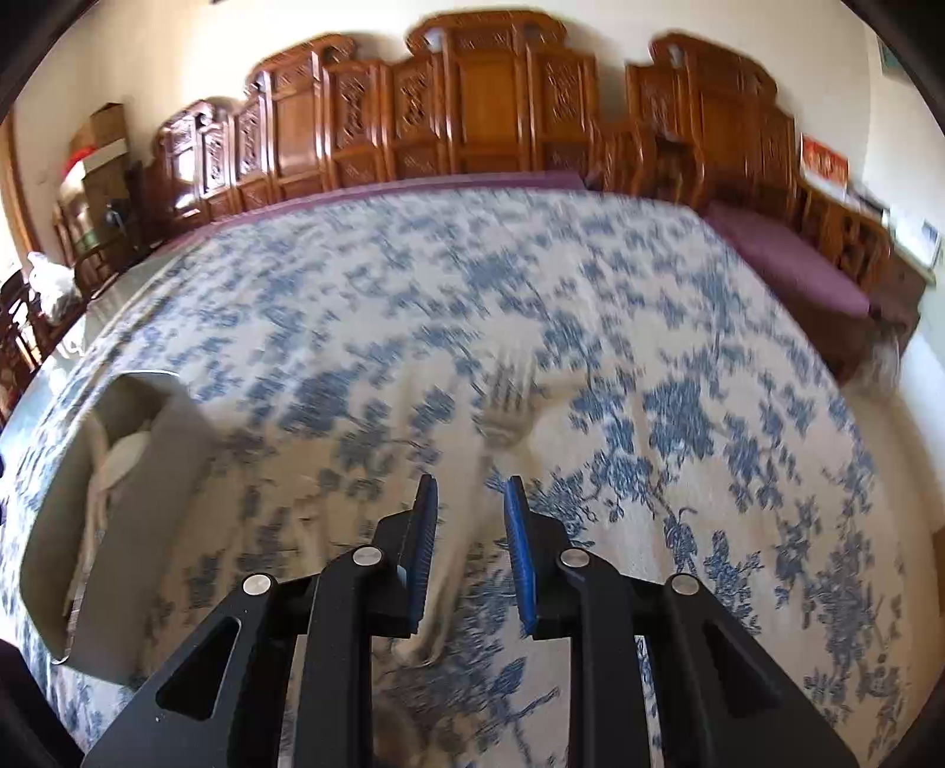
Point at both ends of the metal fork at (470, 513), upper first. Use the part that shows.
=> (521, 355) and (415, 667)
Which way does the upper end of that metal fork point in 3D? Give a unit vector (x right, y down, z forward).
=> x=0.29, y=-0.69, z=0.66
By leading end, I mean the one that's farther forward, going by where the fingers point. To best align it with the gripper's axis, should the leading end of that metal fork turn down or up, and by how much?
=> turn it down by 34°
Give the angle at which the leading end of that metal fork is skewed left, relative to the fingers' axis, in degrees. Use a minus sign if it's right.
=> -20
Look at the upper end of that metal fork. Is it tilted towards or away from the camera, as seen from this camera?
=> away from the camera
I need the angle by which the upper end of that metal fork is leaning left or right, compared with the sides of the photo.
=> right by 19°
